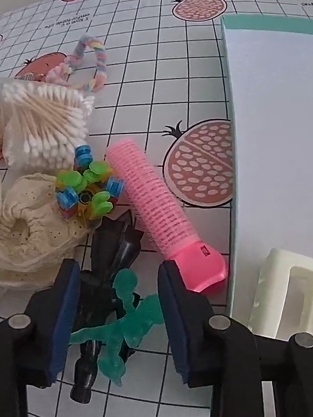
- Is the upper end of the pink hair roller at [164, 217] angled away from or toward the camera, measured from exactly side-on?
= away from the camera
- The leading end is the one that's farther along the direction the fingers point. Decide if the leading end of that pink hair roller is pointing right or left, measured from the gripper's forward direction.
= left
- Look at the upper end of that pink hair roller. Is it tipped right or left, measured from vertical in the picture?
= left
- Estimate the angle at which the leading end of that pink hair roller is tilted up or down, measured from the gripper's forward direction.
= up by 36°
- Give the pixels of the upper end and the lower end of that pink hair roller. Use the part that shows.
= [115, 141] and [212, 294]
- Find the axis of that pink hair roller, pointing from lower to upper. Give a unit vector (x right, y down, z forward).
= (-0.47, -0.74, 0.47)
